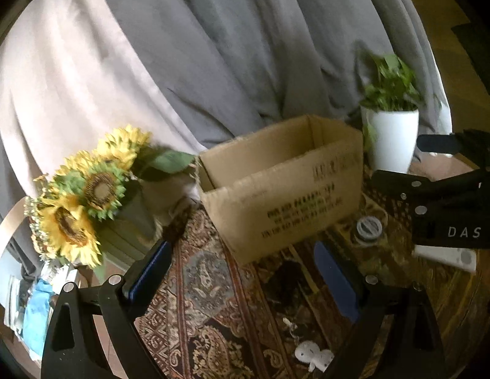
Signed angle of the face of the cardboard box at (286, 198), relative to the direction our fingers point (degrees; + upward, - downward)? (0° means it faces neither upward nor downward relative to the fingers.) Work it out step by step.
Normal (right, down, forward): [0.23, 0.51, -0.83]
Fingers: [-0.02, -0.27, 0.96]
Result: -16

